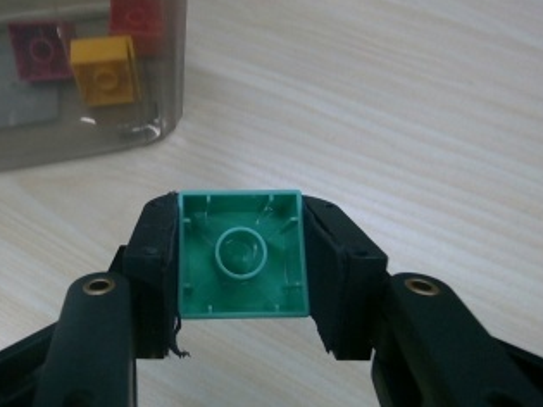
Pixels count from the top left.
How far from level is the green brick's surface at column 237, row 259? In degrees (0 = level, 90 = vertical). 7 deg.
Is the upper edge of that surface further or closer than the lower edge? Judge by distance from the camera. Further.
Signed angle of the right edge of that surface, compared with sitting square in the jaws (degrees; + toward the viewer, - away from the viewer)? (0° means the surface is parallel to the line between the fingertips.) 3
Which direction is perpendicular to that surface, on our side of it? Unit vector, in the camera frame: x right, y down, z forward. [0.12, -0.30, -0.94]
